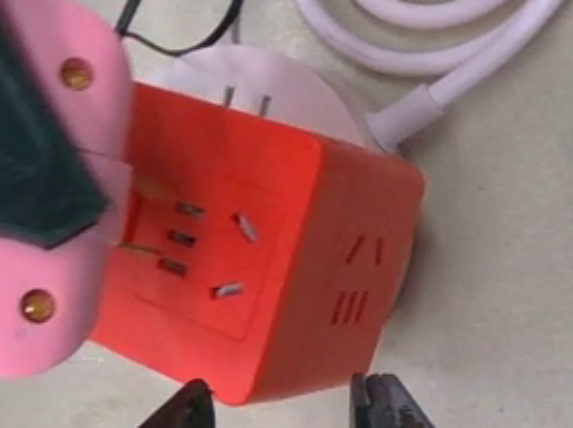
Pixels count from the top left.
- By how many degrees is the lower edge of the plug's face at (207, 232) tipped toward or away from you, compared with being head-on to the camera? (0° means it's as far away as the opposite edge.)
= Toward by 3 degrees.
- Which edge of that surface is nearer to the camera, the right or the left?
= Right.
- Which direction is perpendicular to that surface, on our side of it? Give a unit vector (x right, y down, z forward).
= (-0.48, -0.06, -0.88)
